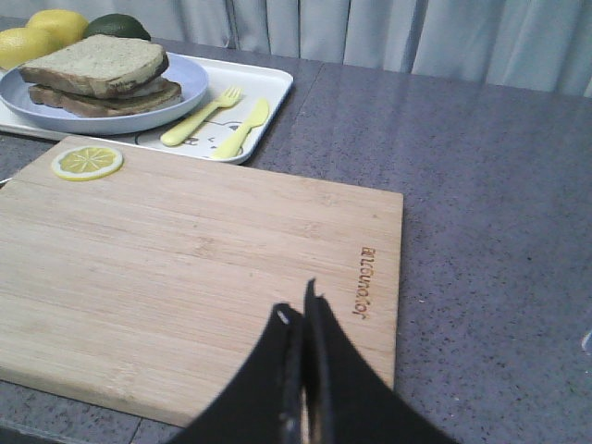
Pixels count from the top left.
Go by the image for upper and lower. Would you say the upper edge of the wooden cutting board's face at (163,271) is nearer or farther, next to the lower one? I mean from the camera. farther
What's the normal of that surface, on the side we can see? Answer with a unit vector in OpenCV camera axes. (0.07, -0.78, -0.62)
